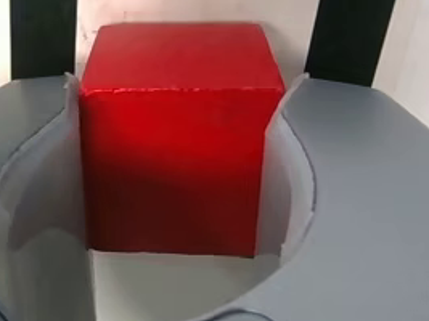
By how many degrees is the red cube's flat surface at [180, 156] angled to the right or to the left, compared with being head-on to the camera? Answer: 1 degree to the right
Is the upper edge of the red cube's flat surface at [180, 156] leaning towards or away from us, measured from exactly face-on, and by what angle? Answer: 22 degrees towards us
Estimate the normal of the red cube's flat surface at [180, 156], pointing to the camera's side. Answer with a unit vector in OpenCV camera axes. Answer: (0.06, 0.38, -0.92)
